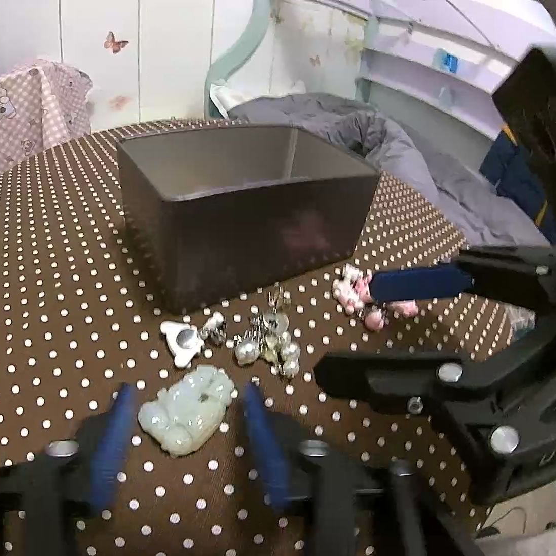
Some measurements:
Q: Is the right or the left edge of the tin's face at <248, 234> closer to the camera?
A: Left.
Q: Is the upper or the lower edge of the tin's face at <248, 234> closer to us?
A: Upper.
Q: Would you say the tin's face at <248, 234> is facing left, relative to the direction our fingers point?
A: No.
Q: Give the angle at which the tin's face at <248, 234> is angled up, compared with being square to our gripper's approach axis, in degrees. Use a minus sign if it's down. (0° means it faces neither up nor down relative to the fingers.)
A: -33
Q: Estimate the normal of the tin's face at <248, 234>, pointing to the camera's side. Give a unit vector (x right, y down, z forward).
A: x=0.57, y=0.63, z=-0.53
